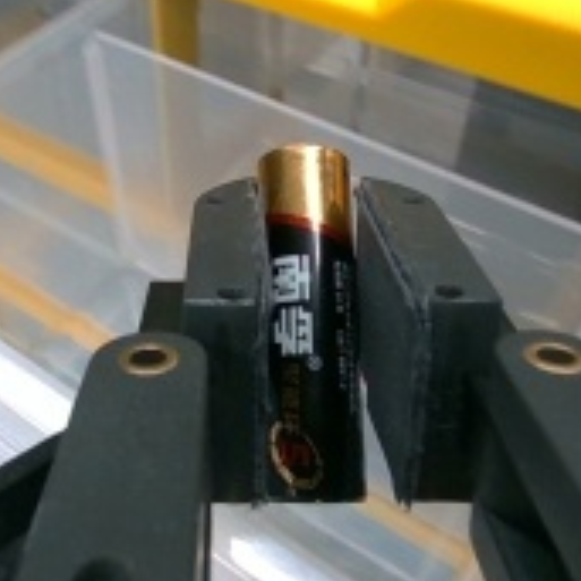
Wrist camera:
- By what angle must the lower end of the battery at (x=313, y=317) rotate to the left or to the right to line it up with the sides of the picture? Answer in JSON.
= {"turn": "left", "degrees": 2}
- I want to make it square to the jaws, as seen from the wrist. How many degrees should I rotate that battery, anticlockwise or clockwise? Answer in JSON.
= {"turn": "clockwise", "degrees": 1}
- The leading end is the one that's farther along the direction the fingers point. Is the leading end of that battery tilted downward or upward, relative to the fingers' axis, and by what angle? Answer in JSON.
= {"direction": "up", "degrees": 50}
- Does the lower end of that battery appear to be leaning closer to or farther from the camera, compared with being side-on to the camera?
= Closer.
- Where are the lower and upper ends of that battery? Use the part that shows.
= (x=321, y=501) and (x=307, y=146)
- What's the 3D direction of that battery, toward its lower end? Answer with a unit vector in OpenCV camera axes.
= (0.02, 0.97, -0.25)
